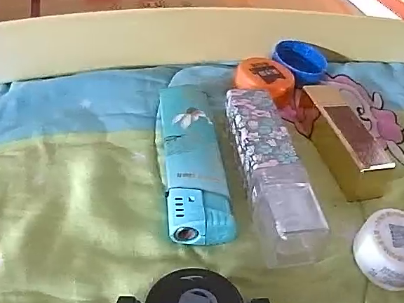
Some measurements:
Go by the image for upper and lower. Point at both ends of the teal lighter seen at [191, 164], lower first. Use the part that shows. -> [202, 247] and [180, 82]
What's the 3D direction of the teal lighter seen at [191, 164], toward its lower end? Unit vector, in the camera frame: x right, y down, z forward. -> x=0.11, y=0.67, z=-0.74
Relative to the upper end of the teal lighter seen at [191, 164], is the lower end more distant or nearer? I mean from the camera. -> Nearer
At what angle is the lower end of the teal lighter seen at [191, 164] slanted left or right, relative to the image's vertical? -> 8 degrees right
